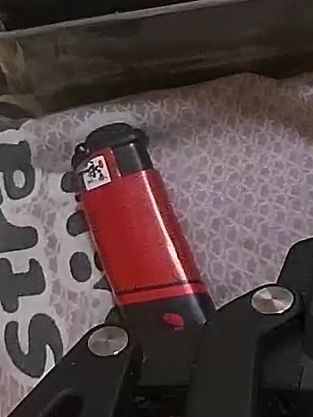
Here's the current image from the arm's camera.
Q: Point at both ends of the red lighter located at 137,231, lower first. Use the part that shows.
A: 180,331 and 102,127
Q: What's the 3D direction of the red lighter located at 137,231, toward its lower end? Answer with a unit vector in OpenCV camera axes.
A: [0.34, 0.90, -0.29]
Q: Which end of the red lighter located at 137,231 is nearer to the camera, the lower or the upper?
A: the lower end
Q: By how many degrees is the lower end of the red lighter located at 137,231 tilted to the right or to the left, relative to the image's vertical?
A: 21 degrees to the right
